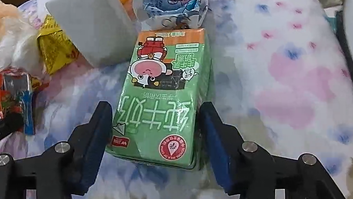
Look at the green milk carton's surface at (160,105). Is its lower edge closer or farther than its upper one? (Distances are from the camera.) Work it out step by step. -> Normal (right, down, forward): [-0.26, -0.37, -0.89]
Result: Closer.
